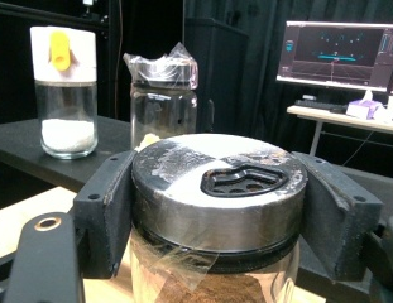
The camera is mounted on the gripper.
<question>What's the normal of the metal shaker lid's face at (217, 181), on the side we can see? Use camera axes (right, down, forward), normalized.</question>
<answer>x=0.03, y=-0.91, z=-0.42</answer>
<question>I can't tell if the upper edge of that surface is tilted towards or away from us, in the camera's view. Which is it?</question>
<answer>away</answer>
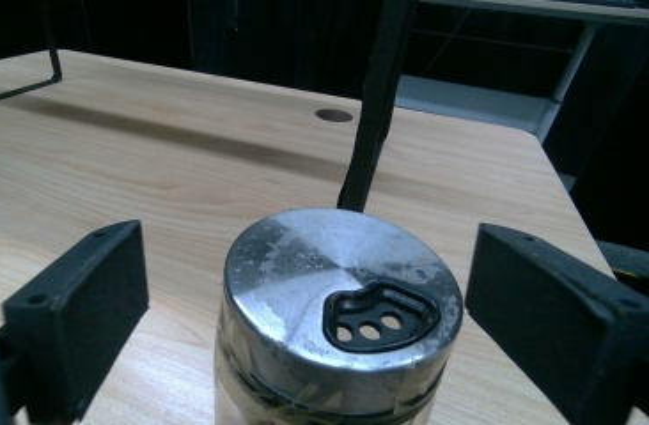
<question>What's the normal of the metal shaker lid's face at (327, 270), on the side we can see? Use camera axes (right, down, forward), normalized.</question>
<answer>x=0.13, y=-0.81, z=-0.57</answer>
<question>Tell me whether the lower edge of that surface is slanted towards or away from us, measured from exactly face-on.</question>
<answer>towards</answer>
